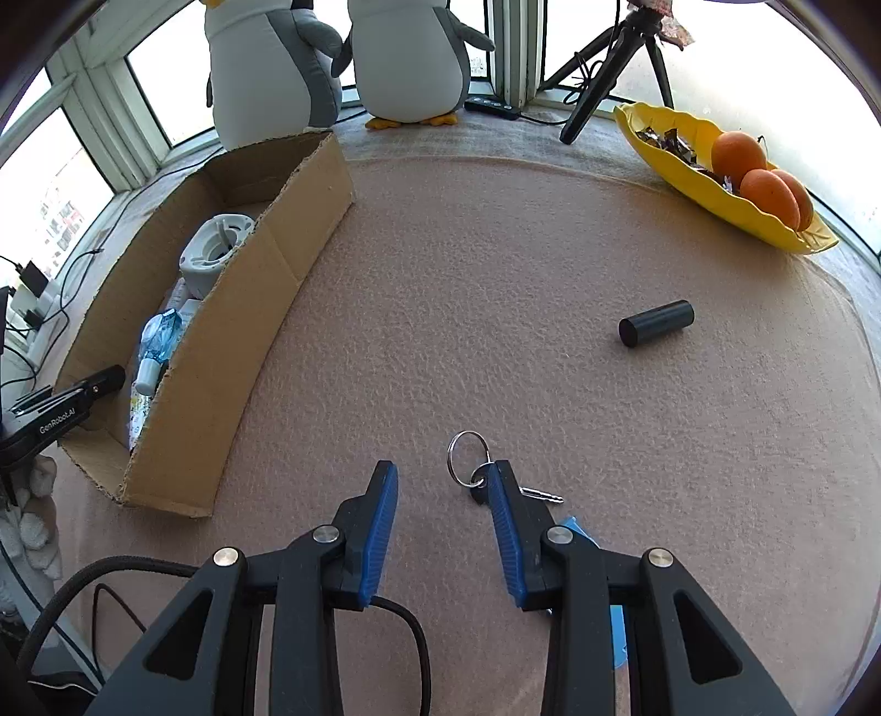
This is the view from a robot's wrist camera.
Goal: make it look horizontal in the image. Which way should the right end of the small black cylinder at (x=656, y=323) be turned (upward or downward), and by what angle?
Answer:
Turn it downward by 20 degrees
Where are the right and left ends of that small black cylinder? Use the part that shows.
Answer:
(x=692, y=309) and (x=619, y=336)
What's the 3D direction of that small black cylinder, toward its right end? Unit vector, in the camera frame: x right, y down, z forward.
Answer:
[0.95, -0.32, 0.05]
